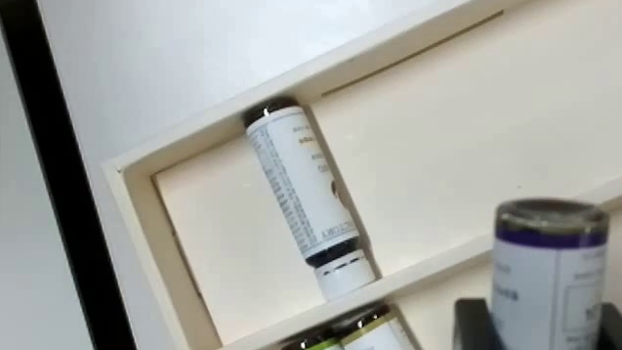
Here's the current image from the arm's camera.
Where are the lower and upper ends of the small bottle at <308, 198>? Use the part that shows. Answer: <350, 291> and <265, 101>
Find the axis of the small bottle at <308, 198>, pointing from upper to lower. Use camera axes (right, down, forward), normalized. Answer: (0.40, 0.90, -0.16)
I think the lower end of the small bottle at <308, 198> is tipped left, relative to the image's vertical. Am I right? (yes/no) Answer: No
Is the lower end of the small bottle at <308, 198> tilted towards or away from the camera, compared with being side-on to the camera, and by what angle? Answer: 8 degrees towards the camera
